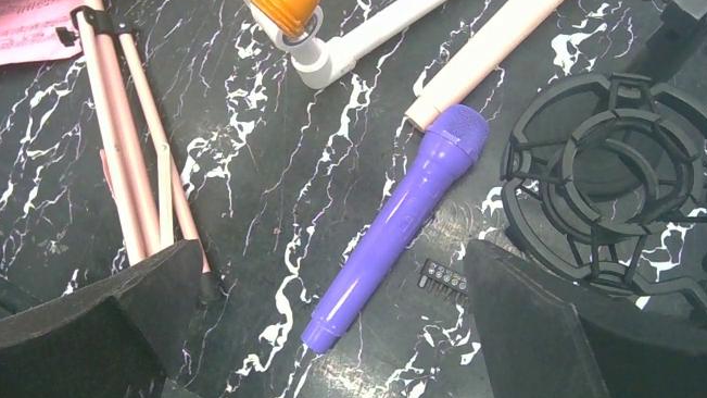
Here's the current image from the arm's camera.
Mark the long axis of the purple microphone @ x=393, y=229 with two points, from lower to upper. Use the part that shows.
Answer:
x=311, y=348 and x=474, y=110
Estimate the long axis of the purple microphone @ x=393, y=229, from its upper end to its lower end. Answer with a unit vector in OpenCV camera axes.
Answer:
[-0.57, 0.82, 0.03]
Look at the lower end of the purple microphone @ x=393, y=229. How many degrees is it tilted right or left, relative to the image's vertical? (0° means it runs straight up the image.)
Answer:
left by 35°
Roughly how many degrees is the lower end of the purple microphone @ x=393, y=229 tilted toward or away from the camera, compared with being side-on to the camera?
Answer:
away by 2°
